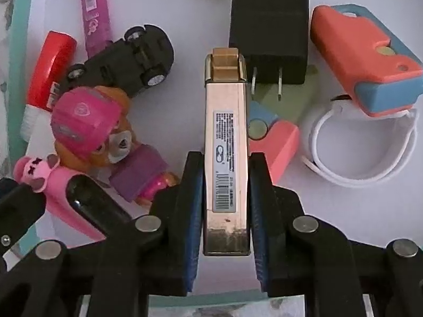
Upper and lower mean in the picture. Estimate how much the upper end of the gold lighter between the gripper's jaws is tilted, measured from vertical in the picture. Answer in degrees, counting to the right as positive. 0
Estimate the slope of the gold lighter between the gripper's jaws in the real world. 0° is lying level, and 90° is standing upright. 15°.
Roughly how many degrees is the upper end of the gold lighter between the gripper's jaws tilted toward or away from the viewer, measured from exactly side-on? Away from the viewer by 19°.
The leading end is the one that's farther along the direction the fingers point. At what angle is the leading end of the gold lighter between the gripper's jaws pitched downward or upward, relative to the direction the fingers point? Upward by 45°.
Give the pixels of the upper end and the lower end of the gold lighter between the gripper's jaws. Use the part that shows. 226,48 and 226,255
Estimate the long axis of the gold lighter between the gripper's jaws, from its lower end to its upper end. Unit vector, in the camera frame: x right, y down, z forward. x=0.02, y=-0.96, z=0.28
